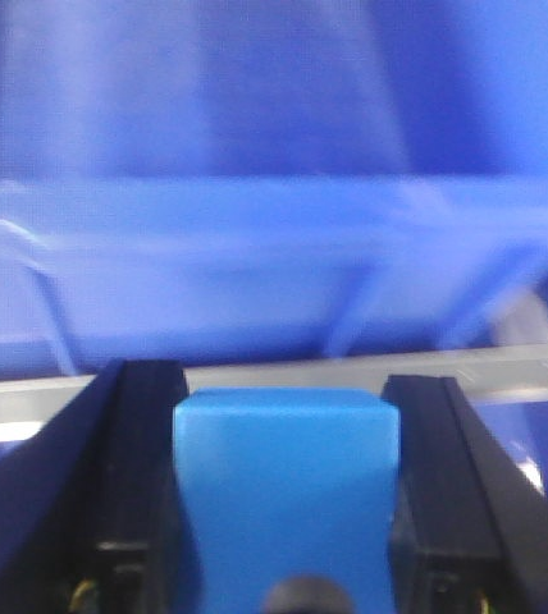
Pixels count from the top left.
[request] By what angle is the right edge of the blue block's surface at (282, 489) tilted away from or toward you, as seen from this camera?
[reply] 4 degrees away from me
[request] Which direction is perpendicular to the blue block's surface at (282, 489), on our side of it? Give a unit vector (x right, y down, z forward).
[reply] (0.05, 0.06, -1.00)
